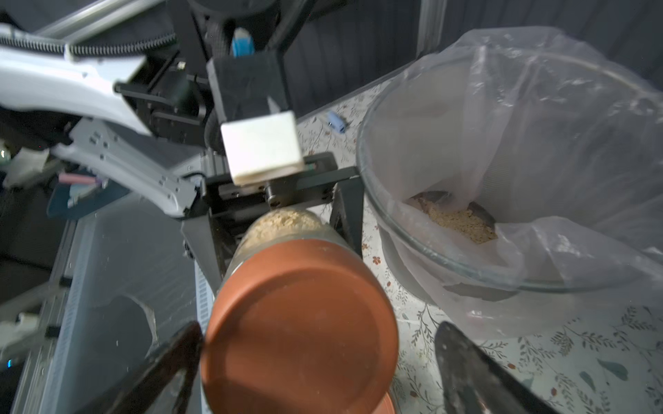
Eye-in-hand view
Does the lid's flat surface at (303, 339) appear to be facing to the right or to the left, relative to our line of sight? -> Right.
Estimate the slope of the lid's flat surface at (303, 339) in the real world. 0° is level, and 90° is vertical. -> 47°.
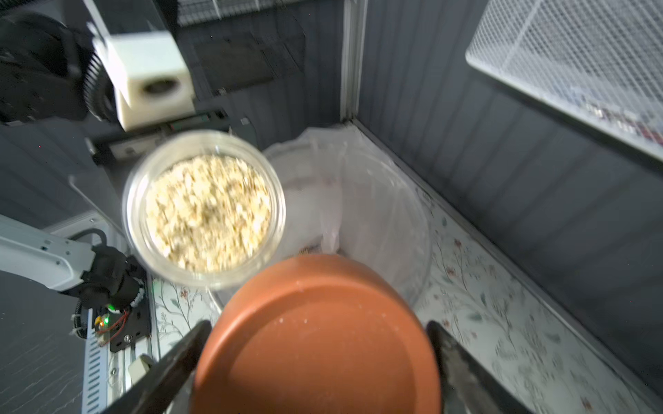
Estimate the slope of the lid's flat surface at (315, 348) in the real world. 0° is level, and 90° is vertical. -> 43°.
